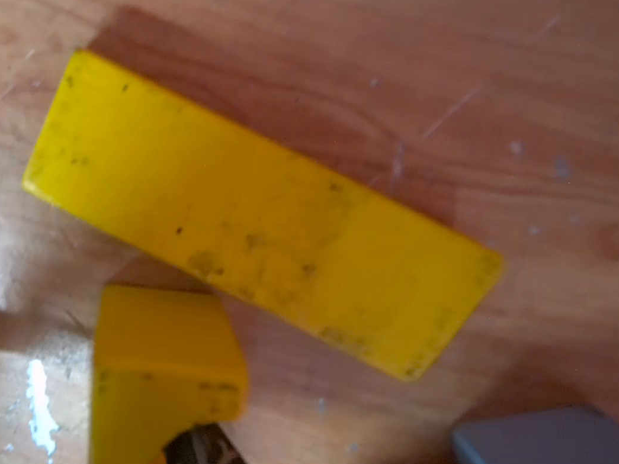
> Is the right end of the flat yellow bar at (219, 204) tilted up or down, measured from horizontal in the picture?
Down
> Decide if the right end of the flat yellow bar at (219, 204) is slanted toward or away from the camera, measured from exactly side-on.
Away
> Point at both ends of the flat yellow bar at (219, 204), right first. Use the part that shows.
(465, 335) and (46, 113)
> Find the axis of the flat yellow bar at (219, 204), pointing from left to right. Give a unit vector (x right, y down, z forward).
(0.78, 0.42, 0.47)
